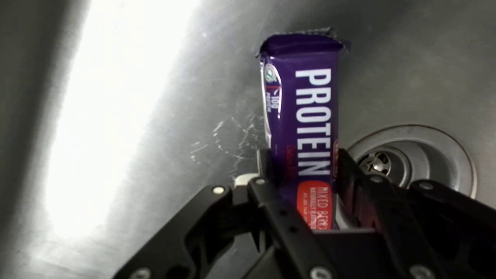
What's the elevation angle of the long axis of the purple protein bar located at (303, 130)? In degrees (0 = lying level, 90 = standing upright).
1 degree
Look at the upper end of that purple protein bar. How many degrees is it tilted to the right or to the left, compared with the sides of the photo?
5 degrees left
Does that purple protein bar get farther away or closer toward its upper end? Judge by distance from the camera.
Closer
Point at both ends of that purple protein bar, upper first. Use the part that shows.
(293, 31) and (312, 230)
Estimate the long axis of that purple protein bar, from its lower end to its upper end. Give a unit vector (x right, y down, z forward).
x=-0.15, y=-0.94, z=-0.32
